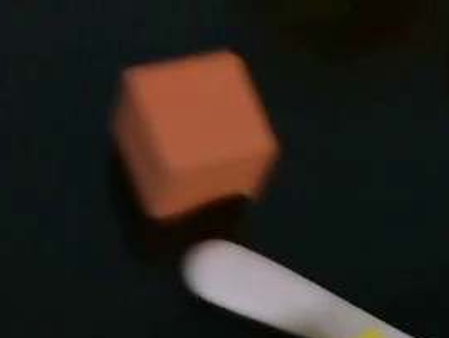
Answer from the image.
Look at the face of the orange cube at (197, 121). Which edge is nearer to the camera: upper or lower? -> Lower.
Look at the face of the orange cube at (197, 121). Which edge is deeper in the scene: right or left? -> Right.
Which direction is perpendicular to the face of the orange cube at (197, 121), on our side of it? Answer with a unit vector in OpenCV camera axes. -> [0.19, -0.48, -0.86]
